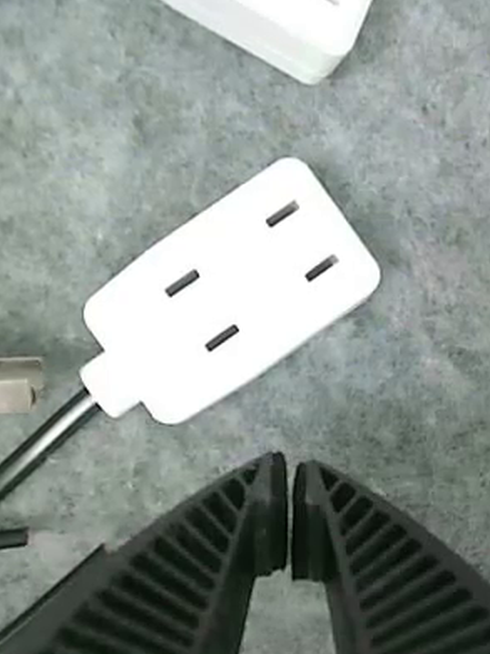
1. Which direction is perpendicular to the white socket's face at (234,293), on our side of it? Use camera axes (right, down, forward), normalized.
(-0.04, -0.08, -1.00)
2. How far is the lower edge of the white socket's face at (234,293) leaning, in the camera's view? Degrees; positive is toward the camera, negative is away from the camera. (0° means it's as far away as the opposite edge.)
7
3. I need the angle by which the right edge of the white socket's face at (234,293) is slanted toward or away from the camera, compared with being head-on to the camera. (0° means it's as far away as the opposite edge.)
3 degrees toward the camera
